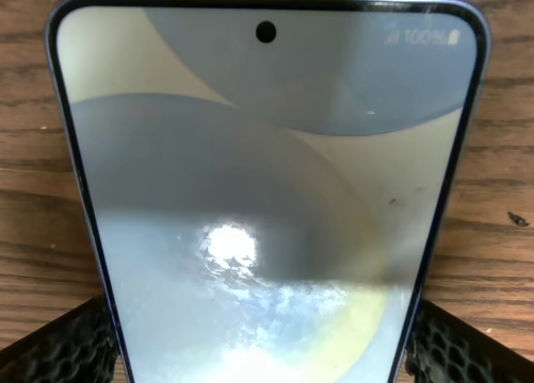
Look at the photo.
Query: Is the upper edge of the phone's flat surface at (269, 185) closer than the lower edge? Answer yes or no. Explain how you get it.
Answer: Normal (right, down, forward): [-0.02, 0.44, -0.90]
Result: yes
